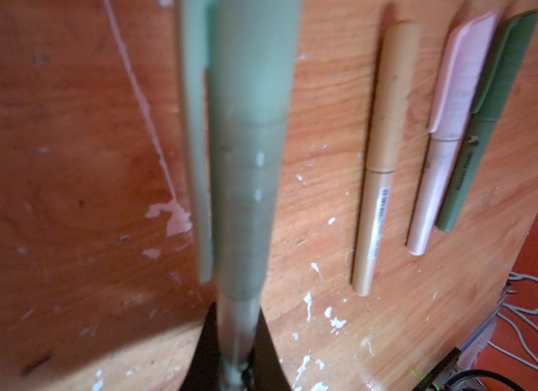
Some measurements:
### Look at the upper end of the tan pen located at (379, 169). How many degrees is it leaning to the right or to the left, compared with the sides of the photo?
to the right by 10°

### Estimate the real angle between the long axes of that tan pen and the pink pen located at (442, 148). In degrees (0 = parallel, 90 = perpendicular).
2°

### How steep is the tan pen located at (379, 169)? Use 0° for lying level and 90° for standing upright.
1°

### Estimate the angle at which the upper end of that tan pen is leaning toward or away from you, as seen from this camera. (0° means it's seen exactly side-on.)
toward me by 24°

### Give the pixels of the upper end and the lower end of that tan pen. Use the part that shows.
(404, 21) and (358, 294)

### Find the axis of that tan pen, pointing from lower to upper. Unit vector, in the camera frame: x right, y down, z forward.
x=-0.03, y=-0.90, z=-0.44

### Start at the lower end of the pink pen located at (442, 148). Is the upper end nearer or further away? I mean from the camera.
nearer

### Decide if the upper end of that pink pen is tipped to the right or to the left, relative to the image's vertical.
to the right

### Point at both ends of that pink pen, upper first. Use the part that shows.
(474, 15) and (415, 255)

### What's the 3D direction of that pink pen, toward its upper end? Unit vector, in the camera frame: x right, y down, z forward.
x=-0.06, y=-0.89, z=-0.46

